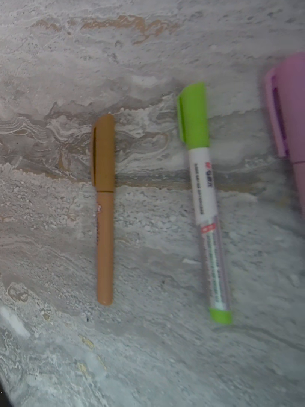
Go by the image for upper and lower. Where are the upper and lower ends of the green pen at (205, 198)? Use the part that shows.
(189, 84) and (222, 323)
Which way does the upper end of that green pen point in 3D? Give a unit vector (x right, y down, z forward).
(-0.06, -1.00, 0.07)
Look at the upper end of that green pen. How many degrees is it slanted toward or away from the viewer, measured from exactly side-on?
5° away
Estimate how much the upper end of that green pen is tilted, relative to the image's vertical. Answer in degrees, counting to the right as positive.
-8
